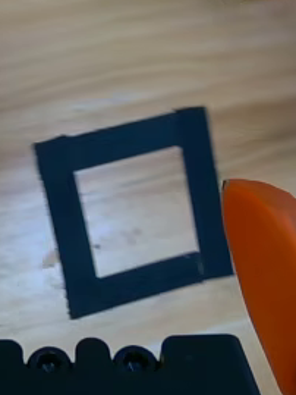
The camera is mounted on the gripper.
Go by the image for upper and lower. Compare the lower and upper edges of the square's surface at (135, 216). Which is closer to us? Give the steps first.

Normal (right, down, forward): x=0.33, y=0.13, z=-0.93
Result: The upper edge.

